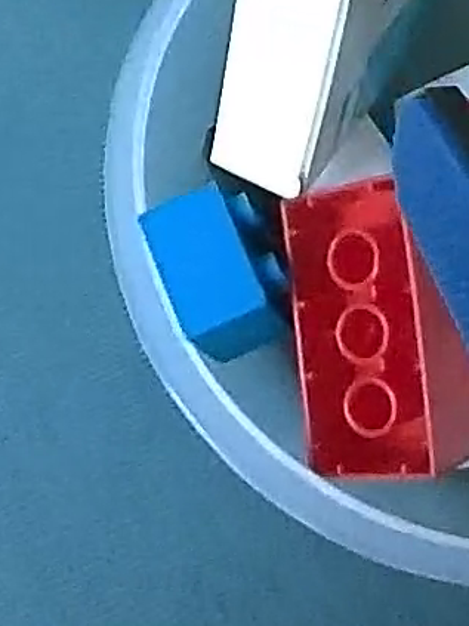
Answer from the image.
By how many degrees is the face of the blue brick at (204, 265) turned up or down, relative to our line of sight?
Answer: up by 18 deg
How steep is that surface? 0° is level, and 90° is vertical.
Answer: 13 deg
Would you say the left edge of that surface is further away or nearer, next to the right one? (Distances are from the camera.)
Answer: further away
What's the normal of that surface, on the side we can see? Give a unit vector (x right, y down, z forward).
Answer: [-0.21, -0.26, -0.94]
